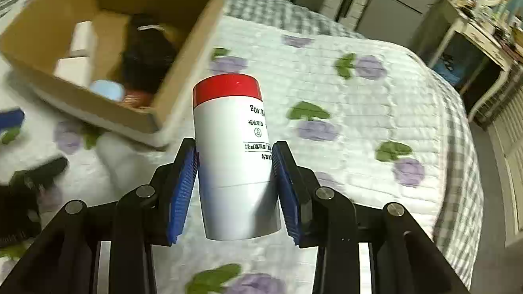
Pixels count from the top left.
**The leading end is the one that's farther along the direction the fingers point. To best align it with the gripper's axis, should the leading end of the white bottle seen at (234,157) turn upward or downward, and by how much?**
Turn it 57 degrees down

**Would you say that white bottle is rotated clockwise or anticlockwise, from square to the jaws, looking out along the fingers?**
Anticlockwise

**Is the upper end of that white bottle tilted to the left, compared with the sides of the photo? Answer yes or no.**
Yes

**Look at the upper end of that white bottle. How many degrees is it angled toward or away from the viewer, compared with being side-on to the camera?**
1 degree away

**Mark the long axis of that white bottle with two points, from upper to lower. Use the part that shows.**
(222,74) and (246,238)

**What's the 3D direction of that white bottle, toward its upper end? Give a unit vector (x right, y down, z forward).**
x=-0.16, y=-0.99, z=0.04

